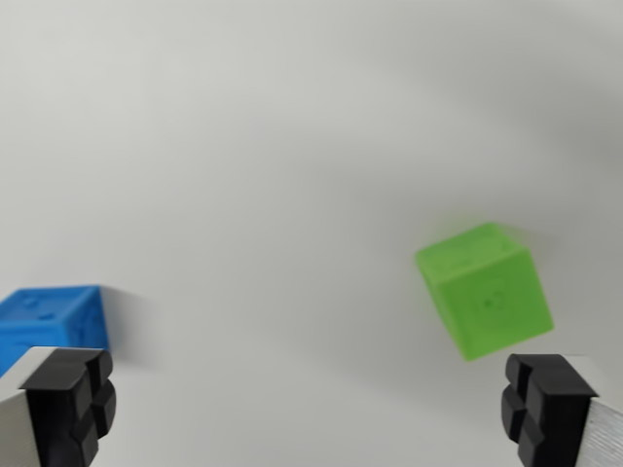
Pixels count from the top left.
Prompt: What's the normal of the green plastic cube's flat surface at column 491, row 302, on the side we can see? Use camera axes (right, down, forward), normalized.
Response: x=-0.01, y=0.27, z=-0.96

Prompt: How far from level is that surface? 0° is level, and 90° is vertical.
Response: 1°.

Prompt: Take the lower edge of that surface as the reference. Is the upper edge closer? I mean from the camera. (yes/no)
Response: Yes.

